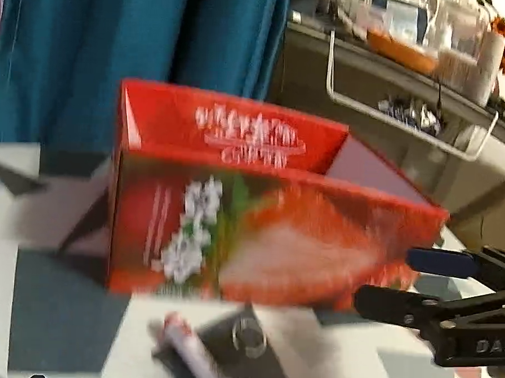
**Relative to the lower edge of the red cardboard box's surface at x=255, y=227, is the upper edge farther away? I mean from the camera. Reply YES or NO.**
NO

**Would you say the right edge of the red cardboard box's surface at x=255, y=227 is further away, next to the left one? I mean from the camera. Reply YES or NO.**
YES

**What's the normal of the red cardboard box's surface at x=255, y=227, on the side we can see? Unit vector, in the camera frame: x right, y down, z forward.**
[0.26, 0.44, -0.86]

